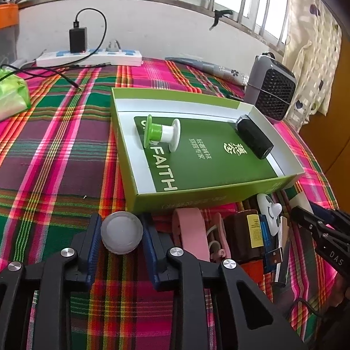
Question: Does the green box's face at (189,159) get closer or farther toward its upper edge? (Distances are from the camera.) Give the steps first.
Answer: Normal (right, down, forward): x=0.31, y=-0.60, z=-0.74
Result: Farther.

